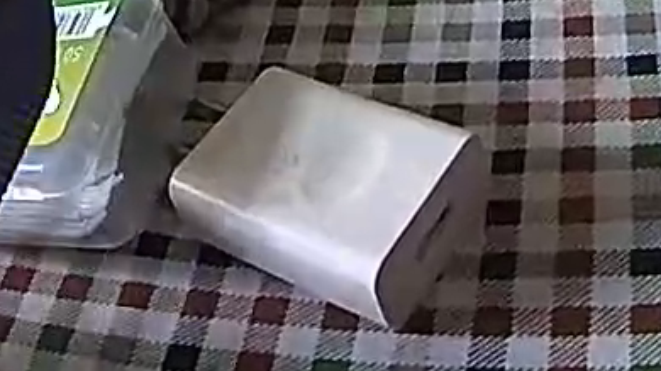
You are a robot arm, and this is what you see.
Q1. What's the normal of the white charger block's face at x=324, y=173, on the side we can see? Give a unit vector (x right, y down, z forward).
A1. (-0.22, -0.58, -0.78)

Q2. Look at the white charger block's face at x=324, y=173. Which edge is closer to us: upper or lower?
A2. the lower edge

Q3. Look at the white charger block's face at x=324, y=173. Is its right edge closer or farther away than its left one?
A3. closer

